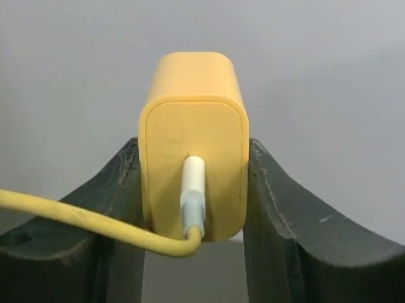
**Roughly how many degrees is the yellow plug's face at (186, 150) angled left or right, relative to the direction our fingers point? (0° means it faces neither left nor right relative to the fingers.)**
Right by 1 deg

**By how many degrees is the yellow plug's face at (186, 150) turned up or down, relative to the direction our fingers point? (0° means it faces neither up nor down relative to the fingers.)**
Up by 40 deg

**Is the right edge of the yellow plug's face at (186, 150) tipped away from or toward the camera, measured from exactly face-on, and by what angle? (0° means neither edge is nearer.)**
Toward by 1 deg

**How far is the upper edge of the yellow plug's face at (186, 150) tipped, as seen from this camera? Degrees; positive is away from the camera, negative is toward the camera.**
-18

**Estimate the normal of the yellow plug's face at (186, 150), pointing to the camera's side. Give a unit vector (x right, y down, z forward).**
(0.01, 0.30, -0.95)

